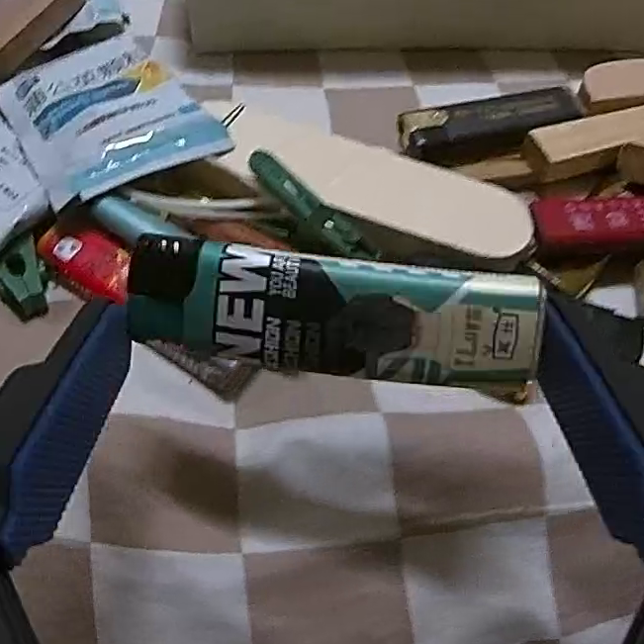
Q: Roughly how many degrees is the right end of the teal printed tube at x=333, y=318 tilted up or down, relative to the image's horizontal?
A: 8° down.
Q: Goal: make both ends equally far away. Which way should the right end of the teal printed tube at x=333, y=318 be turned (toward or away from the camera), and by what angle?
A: Turn it 4° away from the camera.
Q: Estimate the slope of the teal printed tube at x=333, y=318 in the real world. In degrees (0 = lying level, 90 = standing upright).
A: 4°.
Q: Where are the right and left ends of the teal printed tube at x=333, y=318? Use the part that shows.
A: x=541, y=340 and x=127, y=282
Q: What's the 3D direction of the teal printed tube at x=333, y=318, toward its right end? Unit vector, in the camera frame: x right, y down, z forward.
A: (0.99, 0.14, -0.08)
